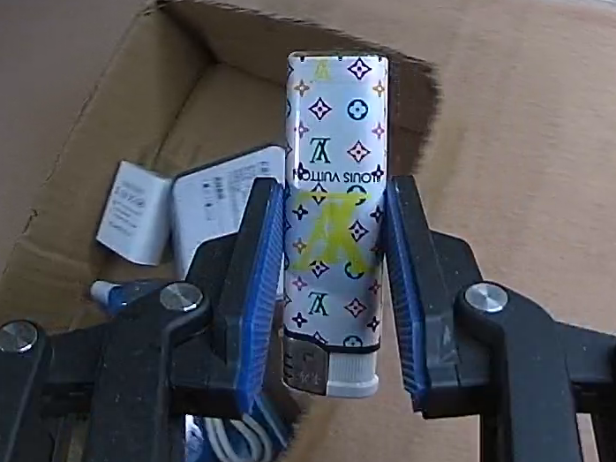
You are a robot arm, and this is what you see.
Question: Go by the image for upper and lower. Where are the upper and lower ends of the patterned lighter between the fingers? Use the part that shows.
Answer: x=332, y=54 and x=336, y=397

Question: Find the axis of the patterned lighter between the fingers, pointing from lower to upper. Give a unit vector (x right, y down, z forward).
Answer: (-0.01, -0.99, -0.11)

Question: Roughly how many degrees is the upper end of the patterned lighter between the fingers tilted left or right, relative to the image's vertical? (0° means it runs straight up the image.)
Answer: Left by 1°.

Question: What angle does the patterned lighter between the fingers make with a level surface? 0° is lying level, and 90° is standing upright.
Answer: 16°.

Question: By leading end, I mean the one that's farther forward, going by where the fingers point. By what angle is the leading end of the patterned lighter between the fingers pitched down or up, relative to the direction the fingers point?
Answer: Up by 63°.

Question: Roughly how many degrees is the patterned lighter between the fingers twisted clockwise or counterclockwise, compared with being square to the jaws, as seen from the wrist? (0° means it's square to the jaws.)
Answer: Counterclockwise by 1°.

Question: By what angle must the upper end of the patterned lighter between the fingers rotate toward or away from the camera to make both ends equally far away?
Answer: Turn it away from the camera by 7°.

